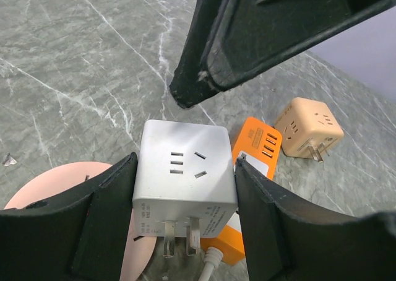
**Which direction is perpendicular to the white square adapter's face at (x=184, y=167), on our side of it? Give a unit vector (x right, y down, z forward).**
x=0.15, y=-0.60, z=-0.79

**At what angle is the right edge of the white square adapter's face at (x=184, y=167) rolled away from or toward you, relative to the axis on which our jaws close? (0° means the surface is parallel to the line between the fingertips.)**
Away by 9°

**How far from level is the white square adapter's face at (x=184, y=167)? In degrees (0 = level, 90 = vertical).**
10°

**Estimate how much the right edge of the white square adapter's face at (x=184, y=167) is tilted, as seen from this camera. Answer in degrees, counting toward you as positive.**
-7

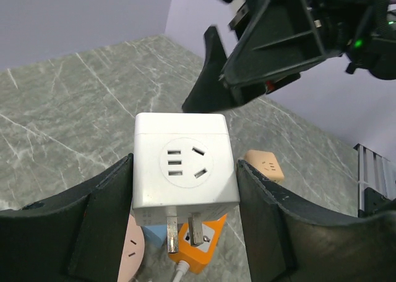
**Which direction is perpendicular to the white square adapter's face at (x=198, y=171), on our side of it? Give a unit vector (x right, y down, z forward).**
x=0.19, y=-0.44, z=-0.88

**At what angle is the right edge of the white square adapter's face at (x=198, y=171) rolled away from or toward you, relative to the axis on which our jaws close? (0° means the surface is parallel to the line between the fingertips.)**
Away by 11°

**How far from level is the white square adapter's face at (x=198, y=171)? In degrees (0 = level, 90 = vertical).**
21°

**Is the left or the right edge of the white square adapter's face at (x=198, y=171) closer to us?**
Left

